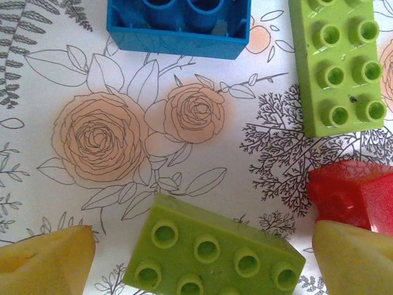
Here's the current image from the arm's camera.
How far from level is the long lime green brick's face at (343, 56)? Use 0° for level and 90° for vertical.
2°

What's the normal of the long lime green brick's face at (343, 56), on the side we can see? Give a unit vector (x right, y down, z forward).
(0.05, 0.06, -1.00)

